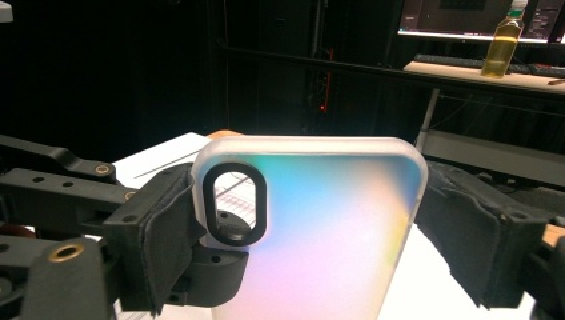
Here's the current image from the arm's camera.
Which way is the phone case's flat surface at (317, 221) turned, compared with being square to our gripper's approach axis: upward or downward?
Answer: downward
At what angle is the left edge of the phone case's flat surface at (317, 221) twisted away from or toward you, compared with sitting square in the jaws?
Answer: 0 degrees
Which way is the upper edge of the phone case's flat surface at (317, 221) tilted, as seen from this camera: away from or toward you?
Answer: toward me
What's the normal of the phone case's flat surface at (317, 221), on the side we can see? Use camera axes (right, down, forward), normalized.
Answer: x=0.01, y=0.43, z=-0.90
